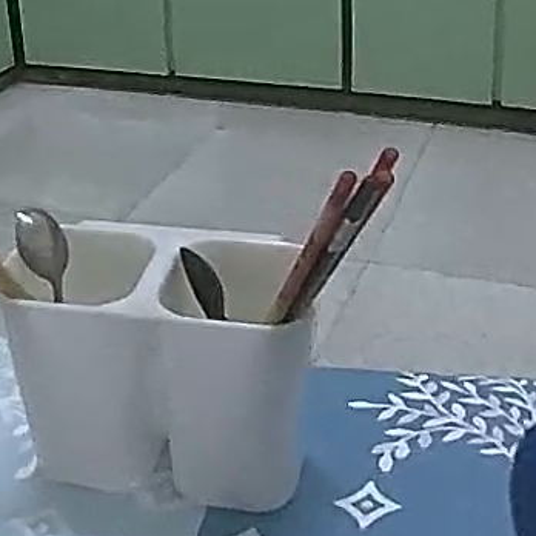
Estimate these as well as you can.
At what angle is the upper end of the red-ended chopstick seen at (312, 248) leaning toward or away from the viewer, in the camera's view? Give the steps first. Ends: upper (353, 172); lower (271, 323)
Axis, lower to upper (right, down, forward): [0.28, -0.55, -0.79]
Result: 50° toward.
